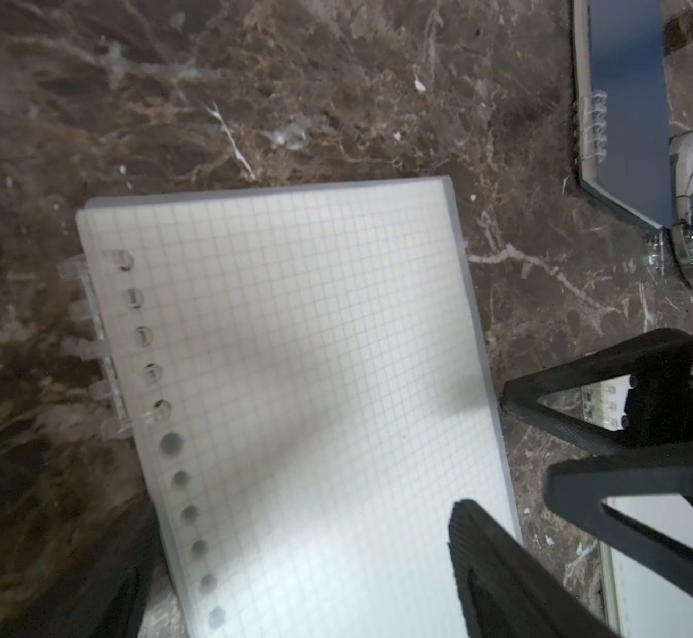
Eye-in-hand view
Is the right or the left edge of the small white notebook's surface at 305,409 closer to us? the left edge
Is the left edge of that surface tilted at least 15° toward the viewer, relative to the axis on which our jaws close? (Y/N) Y
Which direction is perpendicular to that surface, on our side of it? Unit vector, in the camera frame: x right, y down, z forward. [0.60, -0.07, -0.80]
